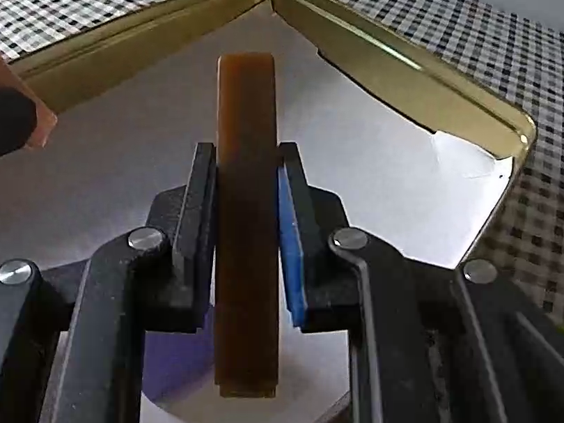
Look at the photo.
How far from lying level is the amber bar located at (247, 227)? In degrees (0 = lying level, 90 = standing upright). 23 degrees
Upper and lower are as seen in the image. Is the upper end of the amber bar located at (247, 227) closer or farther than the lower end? Farther
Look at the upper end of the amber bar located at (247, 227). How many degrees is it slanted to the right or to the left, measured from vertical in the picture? 0 degrees
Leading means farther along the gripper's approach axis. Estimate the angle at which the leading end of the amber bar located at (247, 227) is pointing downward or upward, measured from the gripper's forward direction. 43 degrees upward
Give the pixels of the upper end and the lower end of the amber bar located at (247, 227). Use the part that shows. (246, 53) and (246, 397)
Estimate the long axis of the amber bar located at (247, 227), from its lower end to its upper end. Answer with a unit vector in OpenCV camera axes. x=-0.03, y=-0.99, z=0.17
